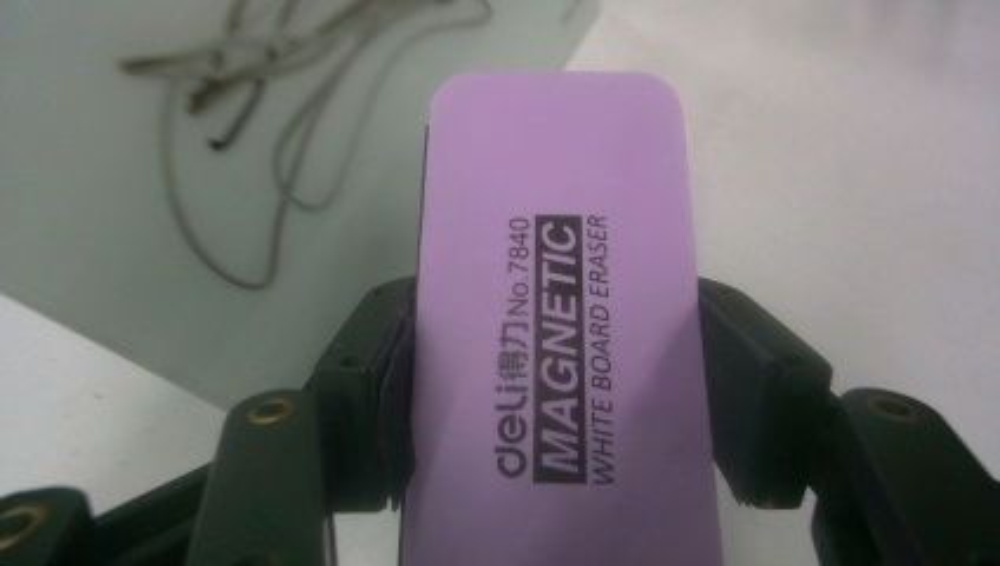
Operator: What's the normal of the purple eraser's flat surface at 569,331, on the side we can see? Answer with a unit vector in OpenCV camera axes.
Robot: [0.00, -0.23, -0.97]
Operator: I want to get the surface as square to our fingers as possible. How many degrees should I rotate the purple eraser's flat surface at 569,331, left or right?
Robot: 0°.
